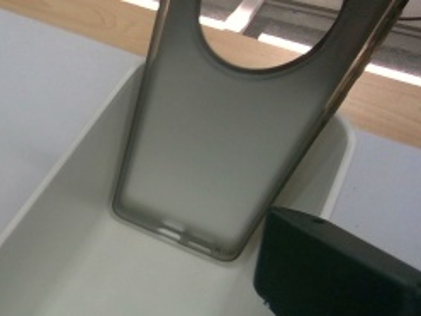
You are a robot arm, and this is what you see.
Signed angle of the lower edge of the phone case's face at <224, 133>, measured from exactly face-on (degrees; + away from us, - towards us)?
24
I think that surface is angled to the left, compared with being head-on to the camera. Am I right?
Yes.
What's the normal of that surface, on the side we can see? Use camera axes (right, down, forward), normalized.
[-0.19, 0.46, -0.87]
